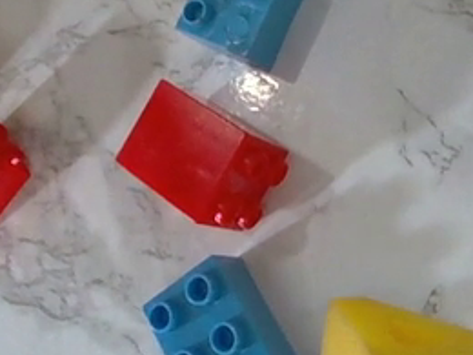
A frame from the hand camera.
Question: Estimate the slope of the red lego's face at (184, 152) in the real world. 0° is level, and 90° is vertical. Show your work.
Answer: Normal (right, down, forward): [-0.45, -0.13, -0.89]
Up: [-0.44, -0.12, -0.89]
Result: 0°

